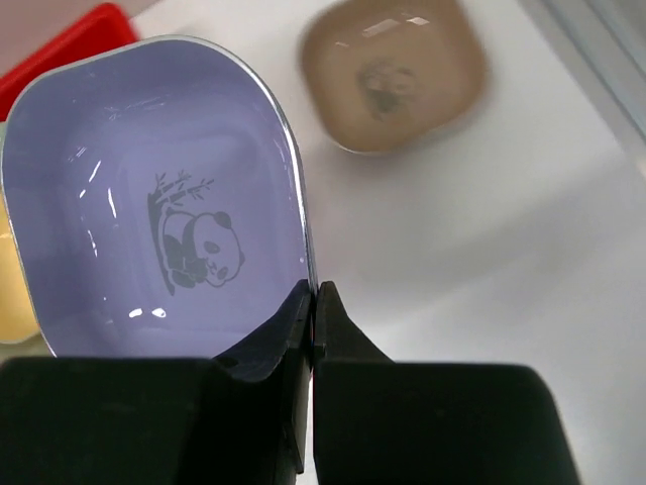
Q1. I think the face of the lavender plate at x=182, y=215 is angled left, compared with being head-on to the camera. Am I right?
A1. Yes

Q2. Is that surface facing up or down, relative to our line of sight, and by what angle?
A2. 10 degrees down

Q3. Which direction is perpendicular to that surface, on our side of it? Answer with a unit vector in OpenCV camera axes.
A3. (-0.23, 0.21, -0.95)

